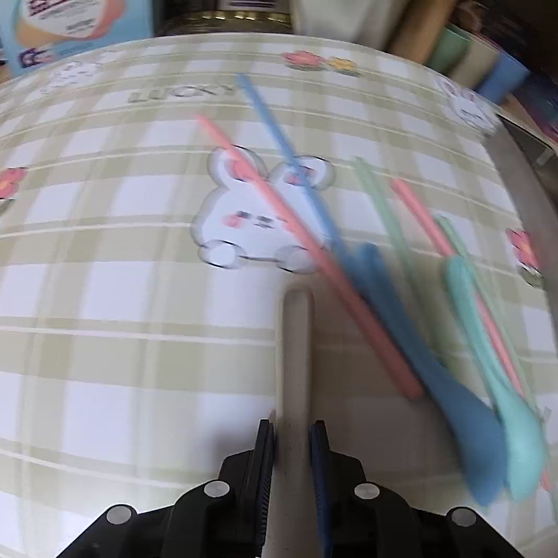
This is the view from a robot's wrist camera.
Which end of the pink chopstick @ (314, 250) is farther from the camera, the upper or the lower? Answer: Upper
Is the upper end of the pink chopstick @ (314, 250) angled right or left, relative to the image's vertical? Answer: Left
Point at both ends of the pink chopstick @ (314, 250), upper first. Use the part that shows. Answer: (198, 113) and (418, 399)
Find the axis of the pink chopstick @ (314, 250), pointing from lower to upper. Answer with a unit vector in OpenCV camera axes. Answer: (-0.53, -0.77, 0.36)
